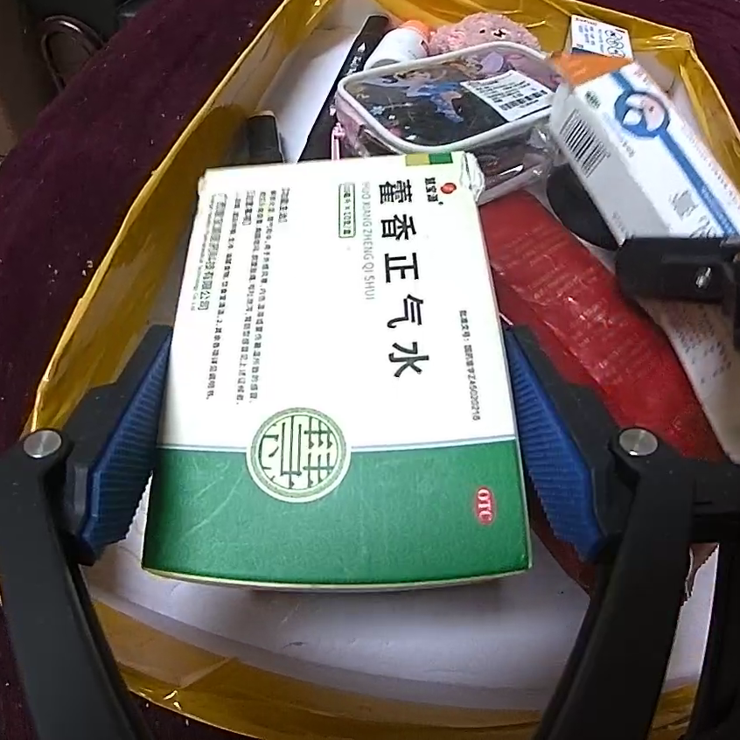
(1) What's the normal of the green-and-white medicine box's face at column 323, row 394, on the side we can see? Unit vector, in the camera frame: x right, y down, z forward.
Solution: (-0.05, -0.37, -0.93)
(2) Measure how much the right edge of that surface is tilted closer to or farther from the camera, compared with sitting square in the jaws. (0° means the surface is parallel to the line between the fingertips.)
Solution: closer by 6°
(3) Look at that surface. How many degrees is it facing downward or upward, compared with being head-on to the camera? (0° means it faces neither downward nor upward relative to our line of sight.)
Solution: up by 19°
